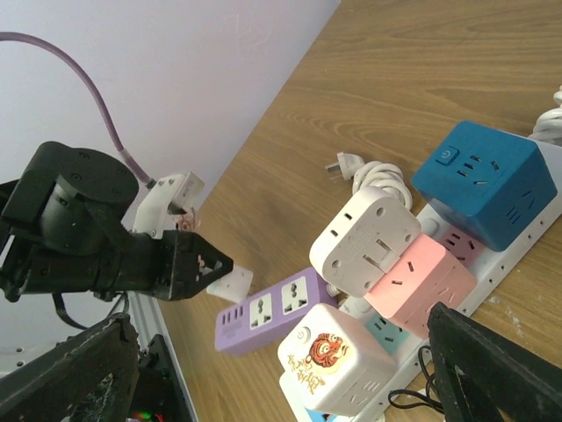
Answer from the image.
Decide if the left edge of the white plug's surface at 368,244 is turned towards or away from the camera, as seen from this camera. towards the camera
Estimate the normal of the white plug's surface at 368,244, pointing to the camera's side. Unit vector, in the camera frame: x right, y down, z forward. (0.39, 0.43, -0.82)
